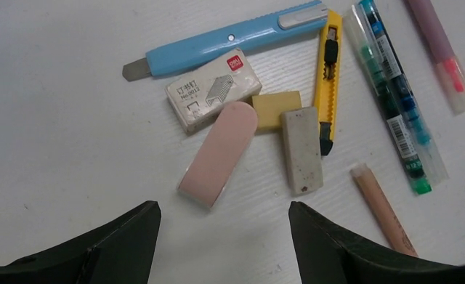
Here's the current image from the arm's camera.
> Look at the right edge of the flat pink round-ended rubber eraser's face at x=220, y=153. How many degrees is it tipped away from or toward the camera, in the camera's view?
Toward the camera by 5°.
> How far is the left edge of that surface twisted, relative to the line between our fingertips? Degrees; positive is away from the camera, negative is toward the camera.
2
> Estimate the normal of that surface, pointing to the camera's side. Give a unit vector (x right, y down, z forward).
x=-0.04, y=0.03, z=-1.00
